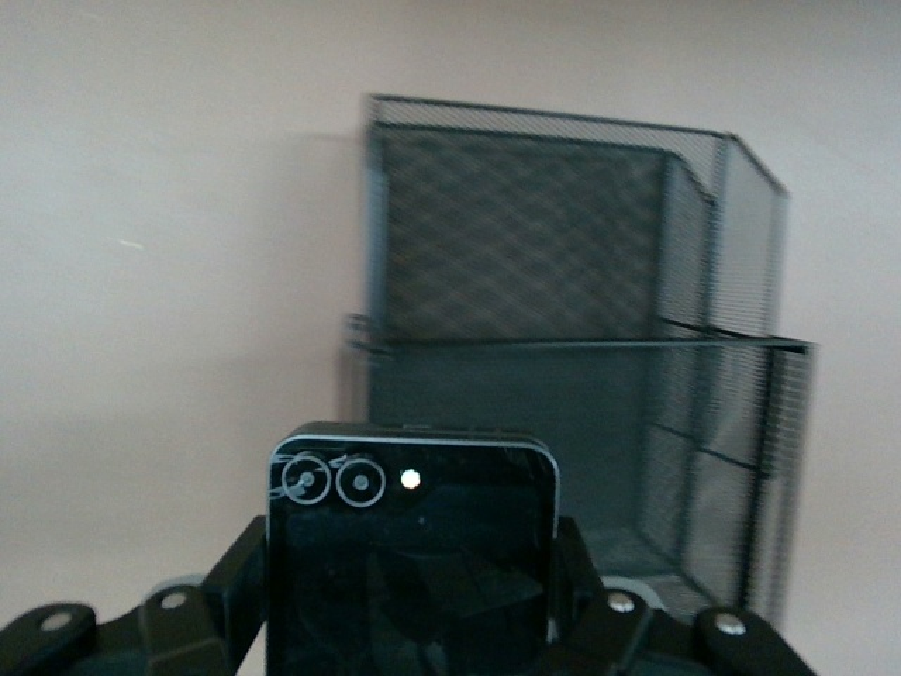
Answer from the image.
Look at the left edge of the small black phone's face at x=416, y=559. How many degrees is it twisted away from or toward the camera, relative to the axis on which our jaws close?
toward by 1 deg
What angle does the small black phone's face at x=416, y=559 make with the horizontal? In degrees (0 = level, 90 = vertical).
13 deg
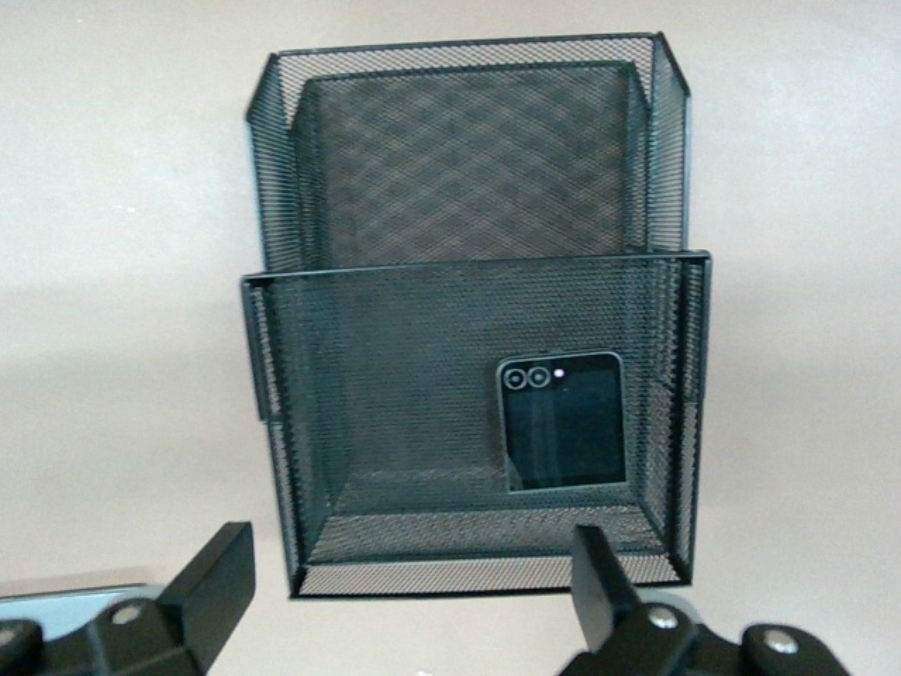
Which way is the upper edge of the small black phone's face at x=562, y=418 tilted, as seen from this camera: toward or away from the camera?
toward
